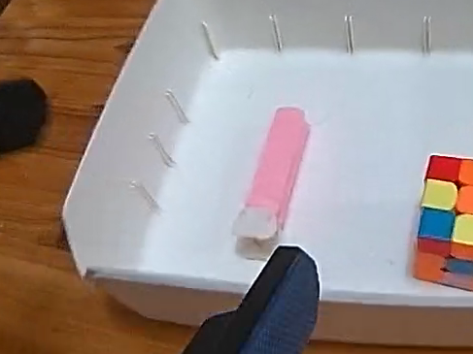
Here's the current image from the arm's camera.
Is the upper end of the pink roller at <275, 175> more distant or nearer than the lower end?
More distant
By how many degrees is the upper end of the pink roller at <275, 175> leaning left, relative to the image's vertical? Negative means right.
-17
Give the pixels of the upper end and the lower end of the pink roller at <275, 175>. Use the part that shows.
<297, 108> and <255, 242>
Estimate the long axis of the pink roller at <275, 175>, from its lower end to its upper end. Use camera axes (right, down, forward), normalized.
[0.29, -0.79, 0.54]
